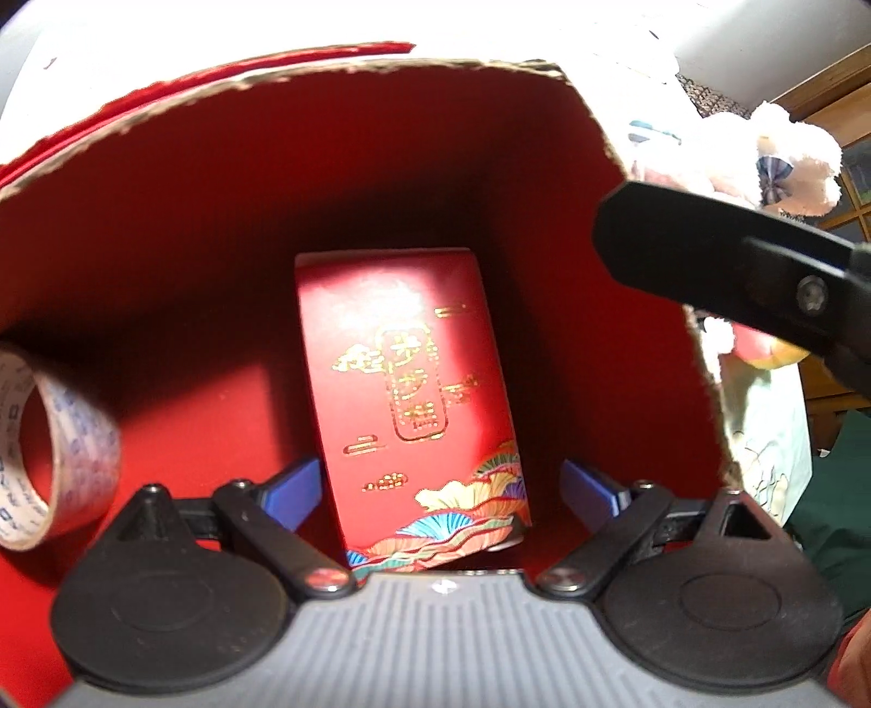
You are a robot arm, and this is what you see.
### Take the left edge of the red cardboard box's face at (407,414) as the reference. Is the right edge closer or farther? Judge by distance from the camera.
Farther.

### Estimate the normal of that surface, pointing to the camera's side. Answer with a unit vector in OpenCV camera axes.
[0.31, -0.12, -0.94]

